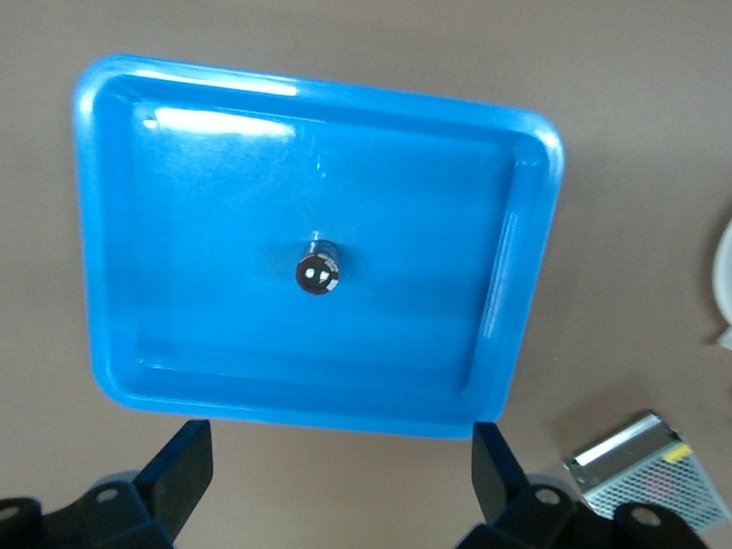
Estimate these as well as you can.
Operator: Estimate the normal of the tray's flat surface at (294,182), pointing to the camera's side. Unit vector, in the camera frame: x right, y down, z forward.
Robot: (0.03, 0.29, -0.96)
